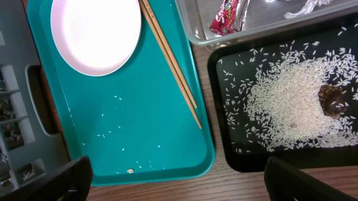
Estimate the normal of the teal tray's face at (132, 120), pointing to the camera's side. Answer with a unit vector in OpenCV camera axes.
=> [-0.26, 0.16, -0.95]
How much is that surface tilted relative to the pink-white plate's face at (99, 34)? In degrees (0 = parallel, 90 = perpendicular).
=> 1°
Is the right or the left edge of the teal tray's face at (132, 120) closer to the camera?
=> right
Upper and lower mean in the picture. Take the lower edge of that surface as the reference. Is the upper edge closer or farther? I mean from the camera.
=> closer
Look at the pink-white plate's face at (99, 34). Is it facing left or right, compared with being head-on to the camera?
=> left
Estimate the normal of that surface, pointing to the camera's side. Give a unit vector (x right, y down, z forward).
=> [-0.26, 0.14, -0.96]
